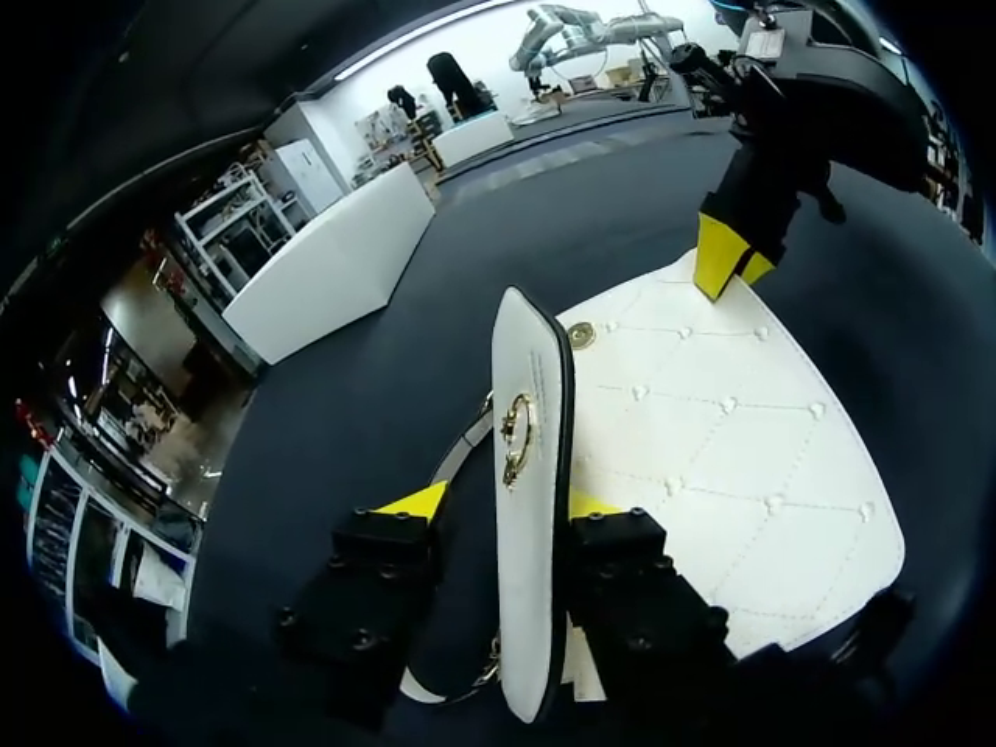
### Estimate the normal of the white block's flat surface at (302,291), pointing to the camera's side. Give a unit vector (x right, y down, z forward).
x=-0.01, y=0.71, z=-0.71

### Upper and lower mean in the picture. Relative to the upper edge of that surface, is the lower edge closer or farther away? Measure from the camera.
farther away

